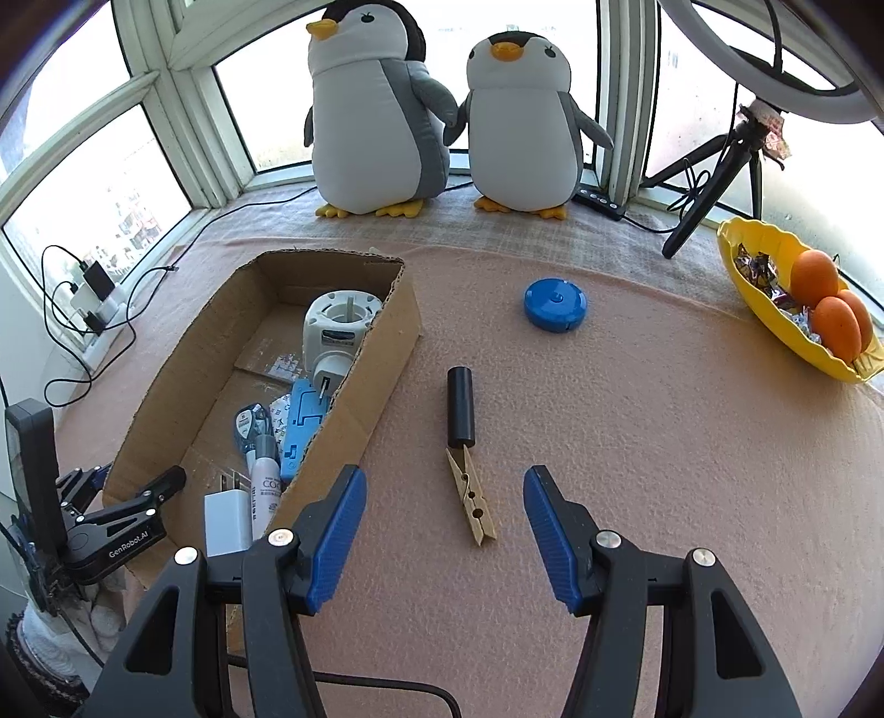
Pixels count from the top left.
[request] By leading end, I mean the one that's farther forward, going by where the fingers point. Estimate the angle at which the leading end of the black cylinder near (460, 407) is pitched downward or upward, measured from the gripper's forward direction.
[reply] 43 degrees up
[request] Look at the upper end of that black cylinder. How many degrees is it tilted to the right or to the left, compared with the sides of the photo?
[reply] 1 degree left
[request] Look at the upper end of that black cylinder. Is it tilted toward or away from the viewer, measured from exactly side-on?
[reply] Away
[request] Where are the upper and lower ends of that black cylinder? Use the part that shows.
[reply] (459, 366) and (461, 448)
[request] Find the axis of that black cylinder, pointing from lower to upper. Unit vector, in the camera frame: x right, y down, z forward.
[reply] [0.00, -0.81, 0.59]
